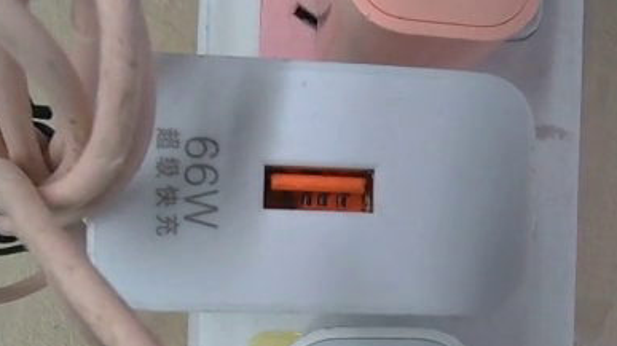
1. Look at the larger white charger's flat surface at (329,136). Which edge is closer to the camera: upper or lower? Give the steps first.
Normal (right, down, forward): [0.02, -0.13, -0.99]
Result: The lower edge
